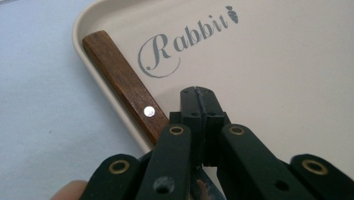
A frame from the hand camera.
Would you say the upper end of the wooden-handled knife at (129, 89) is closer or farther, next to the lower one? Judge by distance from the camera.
Farther

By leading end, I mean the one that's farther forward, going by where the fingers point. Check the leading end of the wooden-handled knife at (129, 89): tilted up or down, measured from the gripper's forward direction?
Up

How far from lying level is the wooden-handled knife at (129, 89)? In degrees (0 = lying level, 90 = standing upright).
0°

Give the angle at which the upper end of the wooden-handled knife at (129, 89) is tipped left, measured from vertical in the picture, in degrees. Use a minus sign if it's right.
35

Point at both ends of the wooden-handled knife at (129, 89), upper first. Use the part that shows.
(90, 34) and (164, 139)

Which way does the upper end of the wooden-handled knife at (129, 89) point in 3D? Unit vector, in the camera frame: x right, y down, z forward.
[-0.59, -0.78, 0.21]

